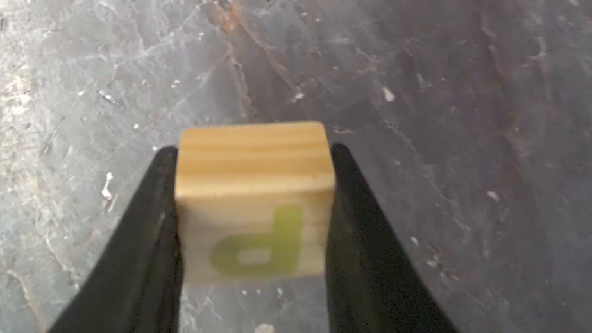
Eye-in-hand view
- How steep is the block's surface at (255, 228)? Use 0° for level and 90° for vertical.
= 24°
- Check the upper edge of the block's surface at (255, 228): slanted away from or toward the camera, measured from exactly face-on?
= toward
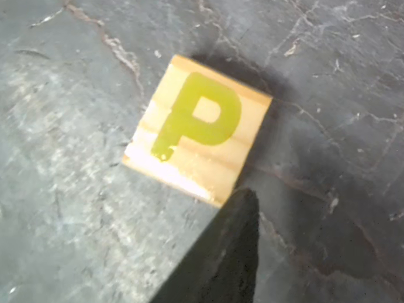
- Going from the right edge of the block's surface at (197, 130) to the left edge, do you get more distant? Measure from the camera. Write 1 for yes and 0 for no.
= 1
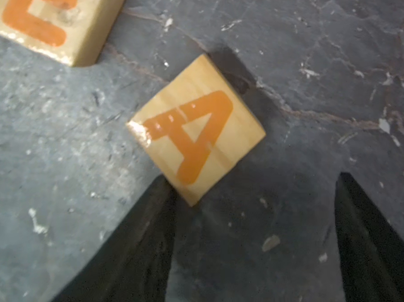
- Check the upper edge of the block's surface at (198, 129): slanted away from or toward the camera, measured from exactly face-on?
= toward
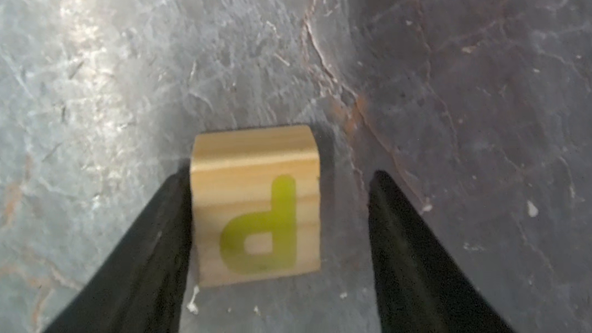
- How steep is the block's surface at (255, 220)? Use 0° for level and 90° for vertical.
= 2°
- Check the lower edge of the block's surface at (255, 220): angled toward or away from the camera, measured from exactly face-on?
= away
